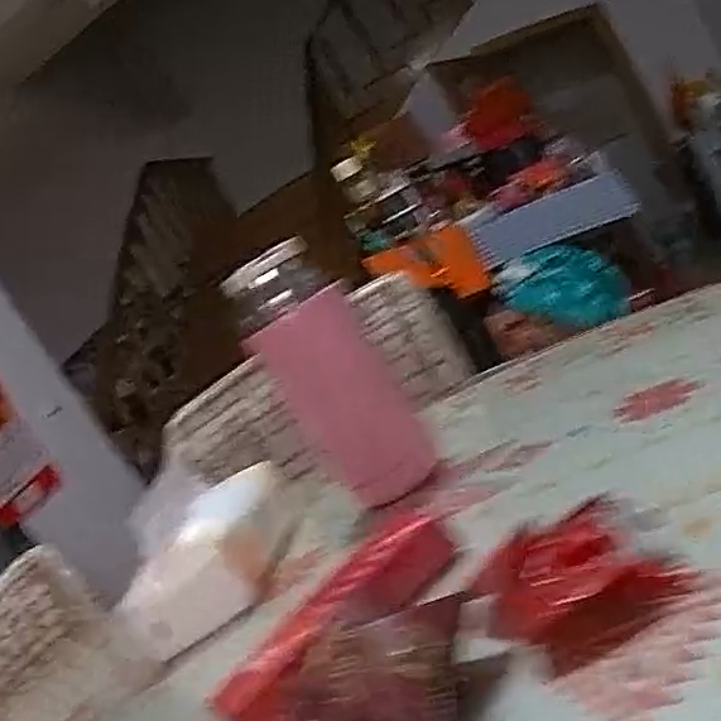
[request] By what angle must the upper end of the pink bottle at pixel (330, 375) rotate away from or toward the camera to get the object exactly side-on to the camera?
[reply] turn it away from the camera by 4 degrees
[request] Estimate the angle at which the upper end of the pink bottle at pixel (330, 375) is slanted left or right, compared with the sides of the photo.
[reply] left by 32 degrees
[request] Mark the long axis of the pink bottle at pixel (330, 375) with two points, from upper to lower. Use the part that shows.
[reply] (257, 256) and (405, 495)
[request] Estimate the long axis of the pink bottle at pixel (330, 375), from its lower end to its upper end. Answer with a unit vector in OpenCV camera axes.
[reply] x=-0.51, y=-0.86, z=-0.07
